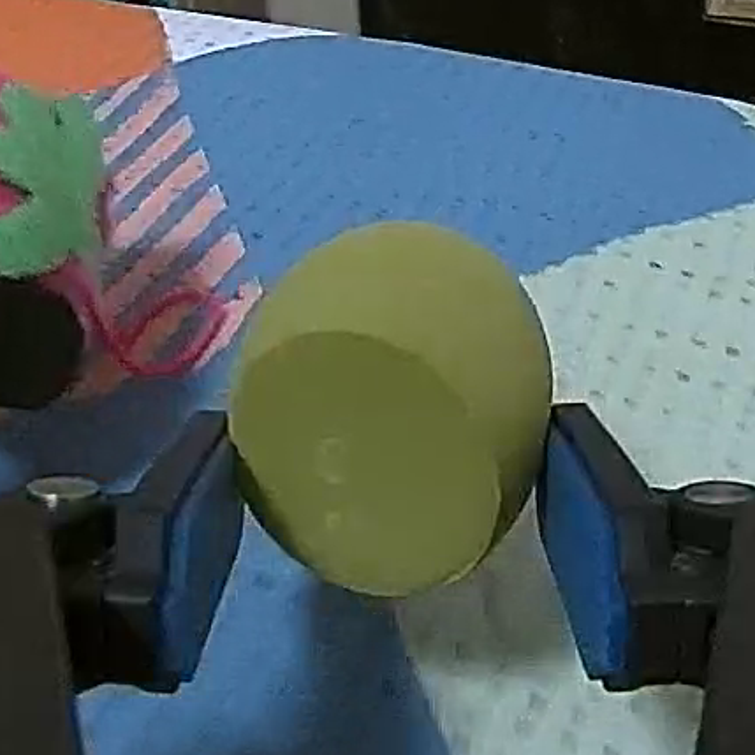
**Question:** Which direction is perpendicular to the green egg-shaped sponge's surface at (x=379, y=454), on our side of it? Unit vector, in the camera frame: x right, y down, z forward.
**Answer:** [-0.25, 0.36, -0.90]

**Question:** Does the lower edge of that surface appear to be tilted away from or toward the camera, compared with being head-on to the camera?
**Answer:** Away.

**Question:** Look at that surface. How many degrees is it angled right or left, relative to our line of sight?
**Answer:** Left by 16 degrees.

